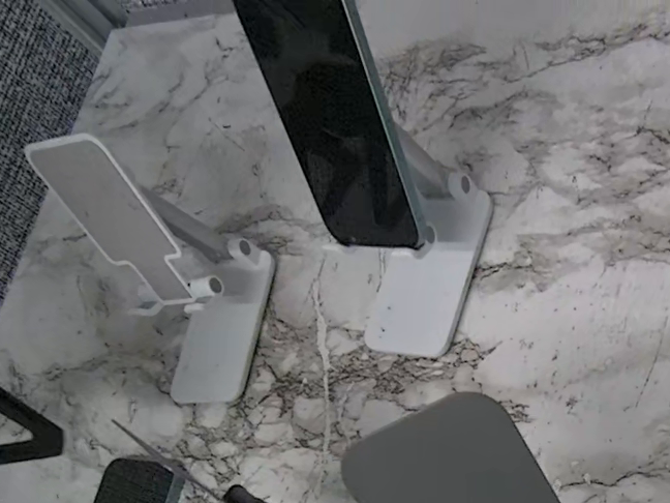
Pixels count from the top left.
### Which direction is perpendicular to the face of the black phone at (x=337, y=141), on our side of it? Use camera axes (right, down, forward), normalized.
[-0.63, 0.48, -0.61]

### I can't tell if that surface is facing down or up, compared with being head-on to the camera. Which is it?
down

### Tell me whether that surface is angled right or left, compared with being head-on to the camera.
left

